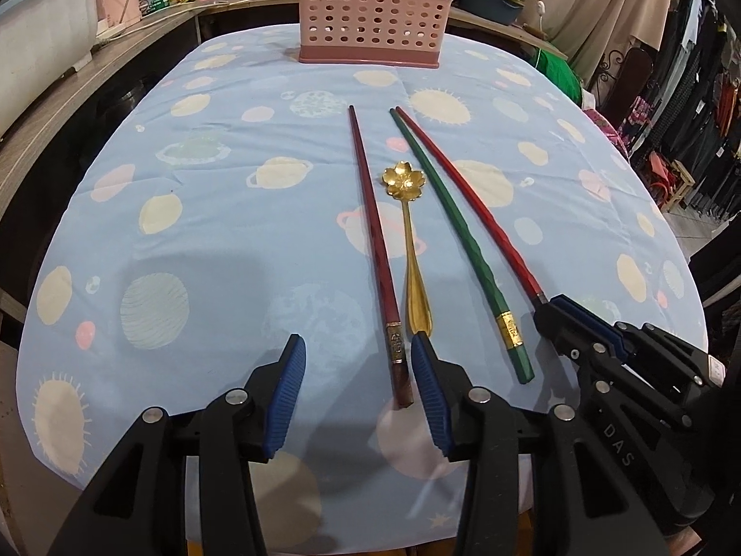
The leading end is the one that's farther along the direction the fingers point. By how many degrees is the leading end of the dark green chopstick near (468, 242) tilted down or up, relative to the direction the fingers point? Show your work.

Ends: upper (390, 109); lower (527, 382)
Axis, lower to upper (right, down, forward): x=-0.26, y=-0.86, z=0.43
Fingers: x=-0.05, y=-0.32, z=0.95
Result: 44° up

